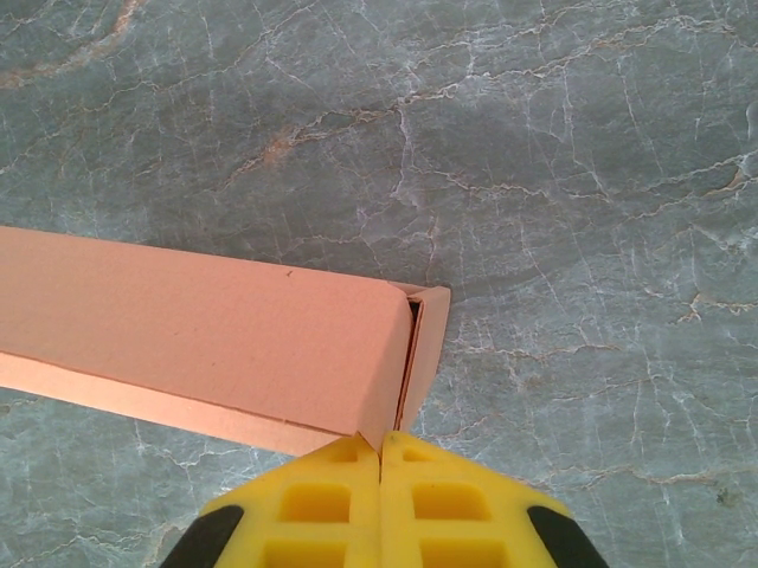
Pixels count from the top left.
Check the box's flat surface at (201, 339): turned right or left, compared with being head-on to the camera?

Left.

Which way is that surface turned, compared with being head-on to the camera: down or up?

Up.

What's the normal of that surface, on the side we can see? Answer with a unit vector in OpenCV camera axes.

x=-0.07, y=-0.64, z=-0.76

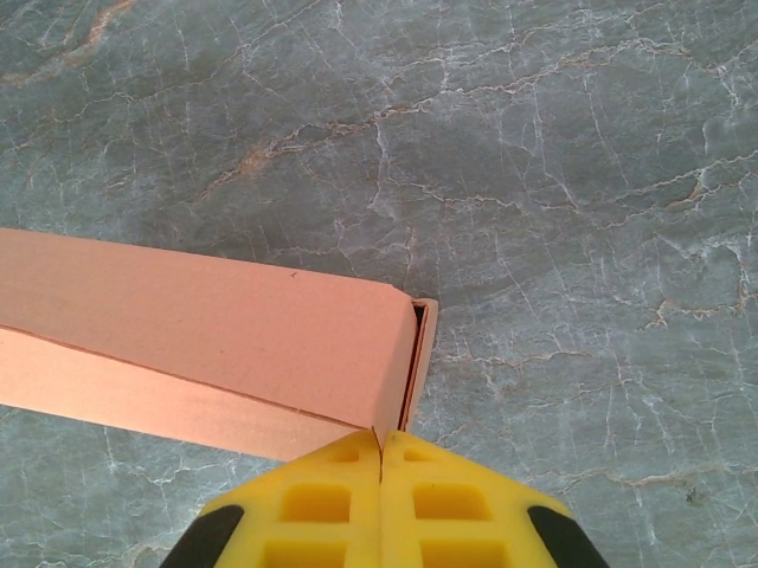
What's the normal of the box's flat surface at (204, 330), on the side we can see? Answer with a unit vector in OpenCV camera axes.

x=0.02, y=-0.75, z=-0.66

